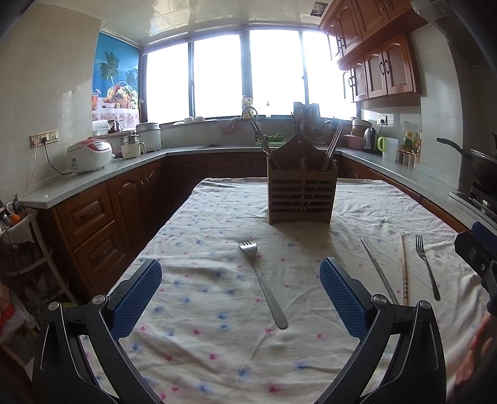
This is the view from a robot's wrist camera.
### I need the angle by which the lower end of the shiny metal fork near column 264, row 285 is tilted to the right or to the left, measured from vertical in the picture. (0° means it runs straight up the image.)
Right by 24 degrees

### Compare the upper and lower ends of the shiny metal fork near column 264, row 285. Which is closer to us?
Lower

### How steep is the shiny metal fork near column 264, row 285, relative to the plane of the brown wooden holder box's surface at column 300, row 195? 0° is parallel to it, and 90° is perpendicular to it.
73 degrees

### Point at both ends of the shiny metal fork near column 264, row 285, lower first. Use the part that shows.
column 284, row 329 and column 244, row 240

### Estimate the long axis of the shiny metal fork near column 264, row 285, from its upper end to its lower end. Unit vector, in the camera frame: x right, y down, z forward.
x=0.26, y=0.38, z=-0.89

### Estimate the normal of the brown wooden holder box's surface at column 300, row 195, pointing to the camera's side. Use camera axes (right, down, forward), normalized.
x=-0.04, y=0.38, z=-0.92

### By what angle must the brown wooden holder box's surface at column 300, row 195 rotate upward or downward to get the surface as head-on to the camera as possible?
Turn it up by 21 degrees

